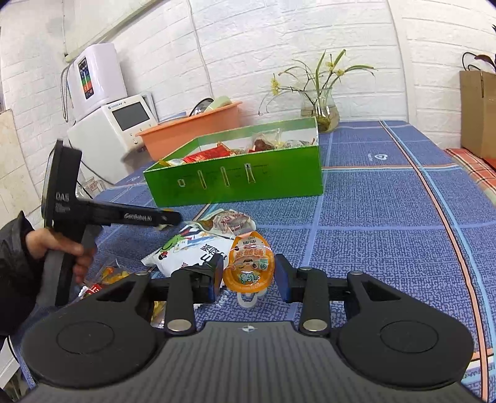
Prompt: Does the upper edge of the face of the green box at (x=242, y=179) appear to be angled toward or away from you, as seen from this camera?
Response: toward me

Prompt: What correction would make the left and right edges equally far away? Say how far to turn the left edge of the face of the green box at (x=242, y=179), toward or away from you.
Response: turn it 18° toward me

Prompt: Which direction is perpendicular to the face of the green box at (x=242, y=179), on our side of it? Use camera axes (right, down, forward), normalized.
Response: x=-0.25, y=0.52, z=-0.81

